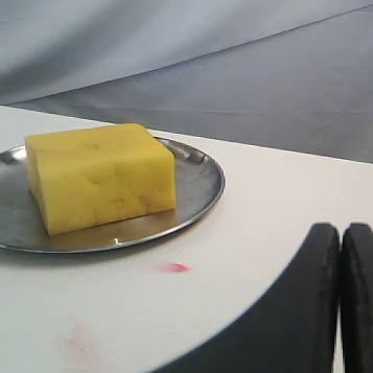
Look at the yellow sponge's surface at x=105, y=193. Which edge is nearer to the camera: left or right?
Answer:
the left edge
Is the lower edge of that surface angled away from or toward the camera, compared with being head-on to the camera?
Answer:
away from the camera
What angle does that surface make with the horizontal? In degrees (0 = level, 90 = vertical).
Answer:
85 degrees
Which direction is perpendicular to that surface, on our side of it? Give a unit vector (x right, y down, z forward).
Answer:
x=0.36, y=0.37, z=-0.86
